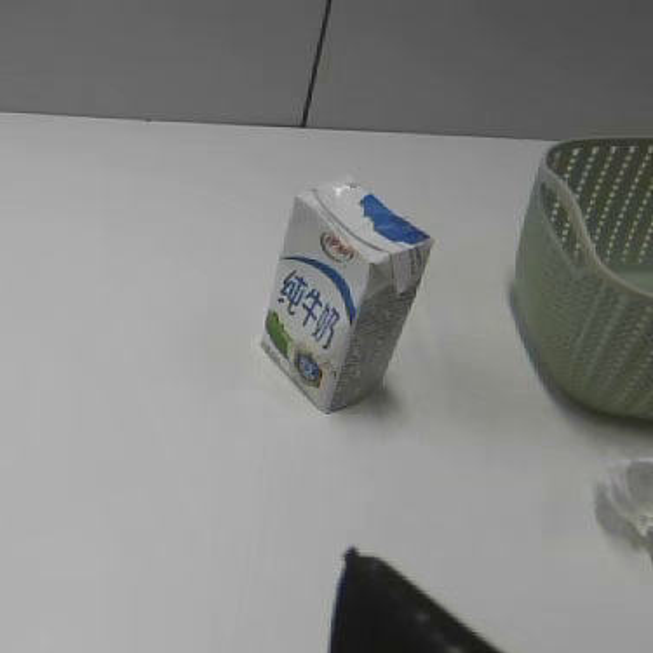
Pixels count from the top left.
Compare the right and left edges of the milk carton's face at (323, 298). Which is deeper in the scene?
left

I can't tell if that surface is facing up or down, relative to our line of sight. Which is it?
down

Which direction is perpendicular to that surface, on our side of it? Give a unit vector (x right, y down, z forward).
(-0.76, 0.21, -0.61)

